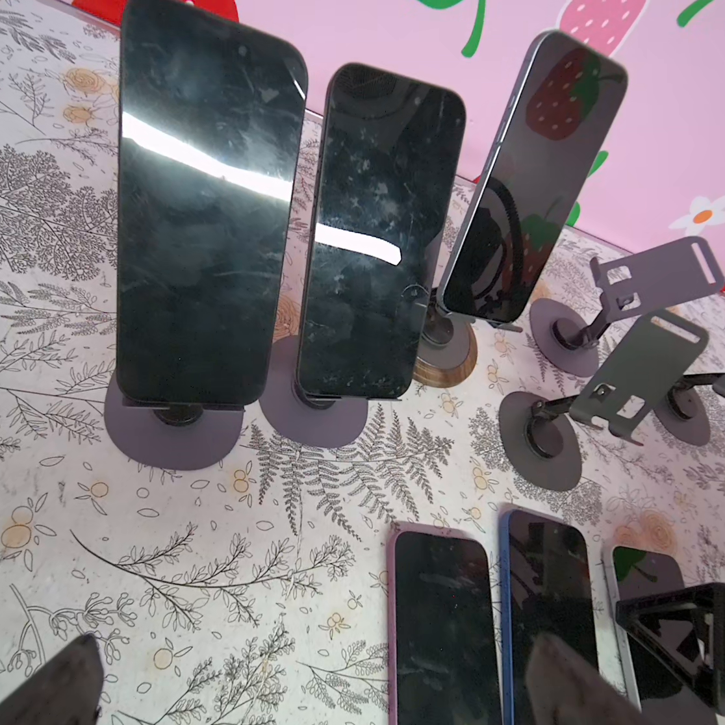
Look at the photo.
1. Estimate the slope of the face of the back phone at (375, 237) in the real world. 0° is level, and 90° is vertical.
46°
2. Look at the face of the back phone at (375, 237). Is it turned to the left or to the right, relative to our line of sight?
To the right
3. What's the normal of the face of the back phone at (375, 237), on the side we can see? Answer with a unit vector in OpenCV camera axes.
(0.35, 0.29, -0.89)
